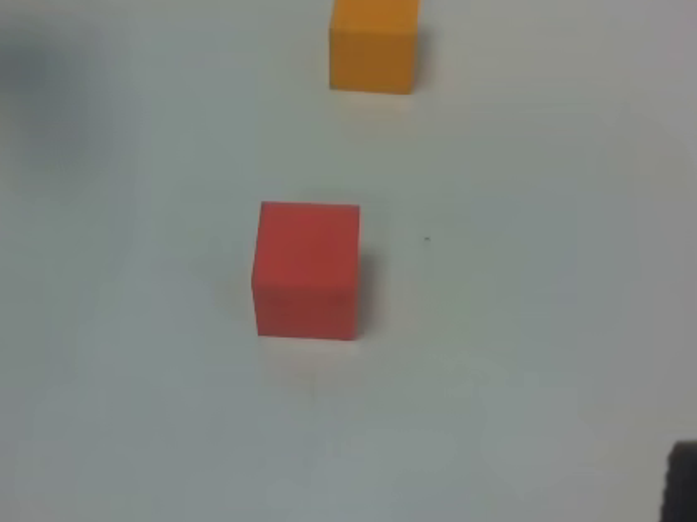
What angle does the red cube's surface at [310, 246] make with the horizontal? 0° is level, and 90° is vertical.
5°

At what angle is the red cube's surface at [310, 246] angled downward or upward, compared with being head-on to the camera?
upward by 34°

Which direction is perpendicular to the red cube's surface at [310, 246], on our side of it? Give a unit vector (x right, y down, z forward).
(0.02, -0.55, -0.84)

